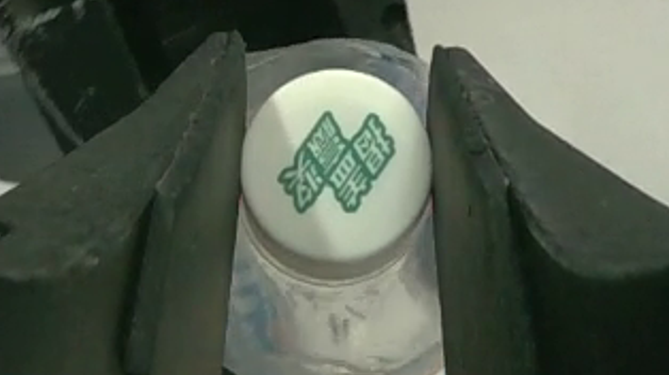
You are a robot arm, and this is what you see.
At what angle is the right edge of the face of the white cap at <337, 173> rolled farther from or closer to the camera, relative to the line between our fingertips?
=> farther by 2 degrees
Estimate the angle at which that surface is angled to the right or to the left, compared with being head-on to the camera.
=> right by 2 degrees
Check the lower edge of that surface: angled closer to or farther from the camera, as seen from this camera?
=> closer
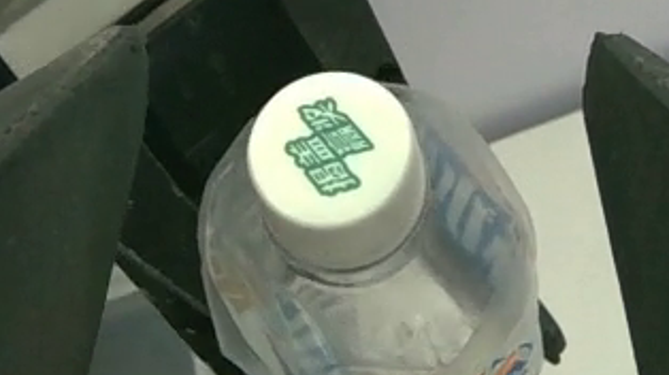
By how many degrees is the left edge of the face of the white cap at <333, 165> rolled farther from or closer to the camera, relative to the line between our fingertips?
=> farther by 8 degrees
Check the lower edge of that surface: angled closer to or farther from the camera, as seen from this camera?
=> closer
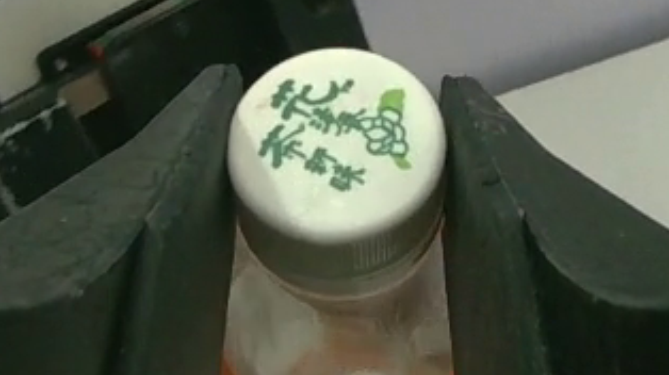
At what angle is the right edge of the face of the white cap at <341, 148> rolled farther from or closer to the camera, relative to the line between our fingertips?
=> closer by 3 degrees
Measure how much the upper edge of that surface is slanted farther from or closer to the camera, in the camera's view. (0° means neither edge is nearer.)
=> farther by 29 degrees
